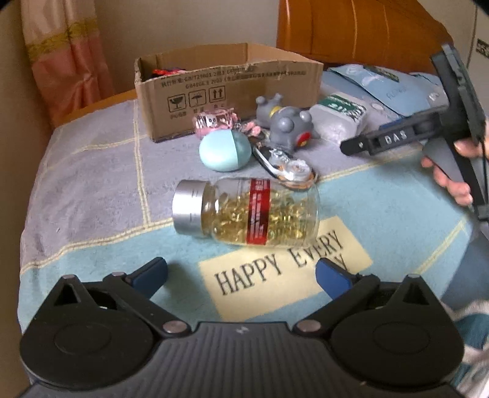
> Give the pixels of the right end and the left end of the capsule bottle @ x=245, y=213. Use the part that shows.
x=319, y=219 and x=171, y=206
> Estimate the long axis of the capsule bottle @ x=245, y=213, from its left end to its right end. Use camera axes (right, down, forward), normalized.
(1.00, 0.09, 0.00)
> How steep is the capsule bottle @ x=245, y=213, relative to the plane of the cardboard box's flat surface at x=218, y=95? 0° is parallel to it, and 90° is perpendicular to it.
30 degrees
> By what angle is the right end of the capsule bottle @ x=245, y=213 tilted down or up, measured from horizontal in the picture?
down by 5 degrees
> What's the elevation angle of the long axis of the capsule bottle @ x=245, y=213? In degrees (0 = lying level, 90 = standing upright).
2 degrees
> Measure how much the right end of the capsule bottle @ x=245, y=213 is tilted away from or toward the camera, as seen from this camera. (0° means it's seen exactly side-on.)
away by 1 degree
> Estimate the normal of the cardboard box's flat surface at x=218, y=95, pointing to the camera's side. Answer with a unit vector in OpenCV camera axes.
(0.44, 0.65, -0.62)
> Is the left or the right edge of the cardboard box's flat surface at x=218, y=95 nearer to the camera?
left
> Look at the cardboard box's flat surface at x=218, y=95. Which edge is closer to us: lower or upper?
upper
